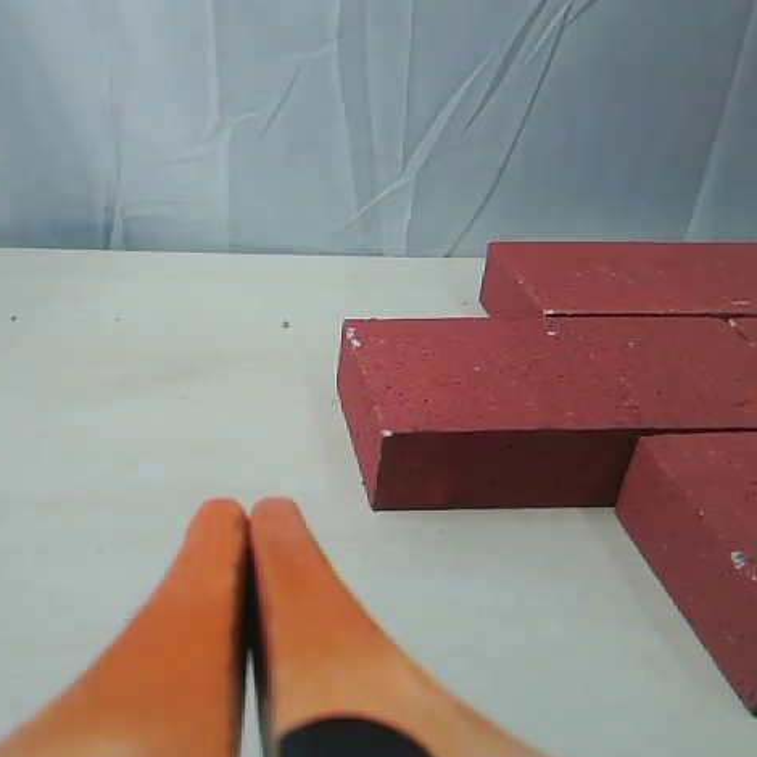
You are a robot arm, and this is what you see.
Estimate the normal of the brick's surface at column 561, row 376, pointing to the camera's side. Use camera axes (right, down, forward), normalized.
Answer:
[0.12, -0.85, -0.52]
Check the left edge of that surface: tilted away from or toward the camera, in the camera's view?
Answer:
Toward the camera.
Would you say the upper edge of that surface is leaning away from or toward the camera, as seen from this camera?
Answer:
Away from the camera.
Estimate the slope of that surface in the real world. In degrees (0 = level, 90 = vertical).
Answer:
0°.
